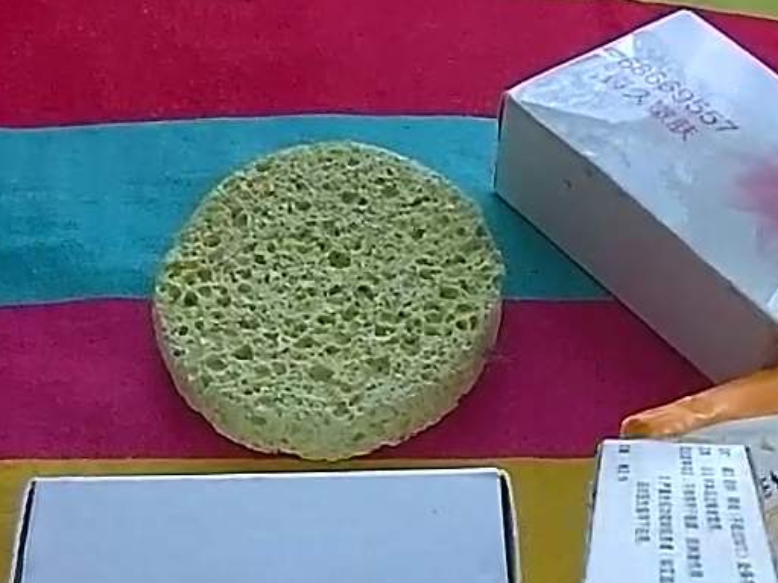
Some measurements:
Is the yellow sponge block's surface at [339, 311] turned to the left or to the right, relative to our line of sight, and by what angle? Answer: 3 degrees left
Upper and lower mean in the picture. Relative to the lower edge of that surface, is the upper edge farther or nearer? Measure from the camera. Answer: farther
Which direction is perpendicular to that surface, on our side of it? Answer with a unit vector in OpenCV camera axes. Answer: (0.00, -0.61, -0.79)
